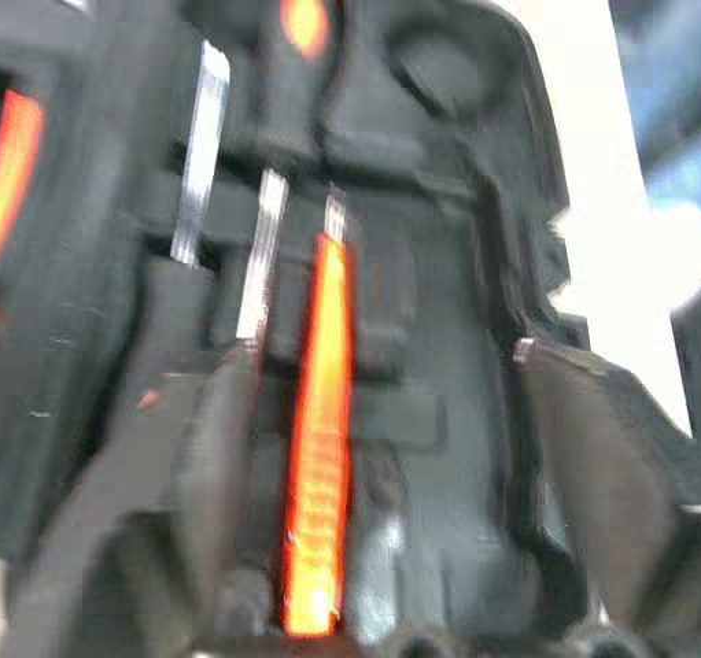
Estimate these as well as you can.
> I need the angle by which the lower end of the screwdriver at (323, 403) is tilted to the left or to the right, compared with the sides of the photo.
left by 4 degrees
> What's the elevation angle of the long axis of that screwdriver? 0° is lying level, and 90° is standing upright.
2 degrees
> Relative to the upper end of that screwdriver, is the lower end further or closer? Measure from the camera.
closer
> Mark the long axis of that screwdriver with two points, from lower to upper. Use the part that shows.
(306, 636) and (338, 192)
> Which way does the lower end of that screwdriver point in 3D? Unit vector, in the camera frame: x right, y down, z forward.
[-0.05, 0.90, -0.44]
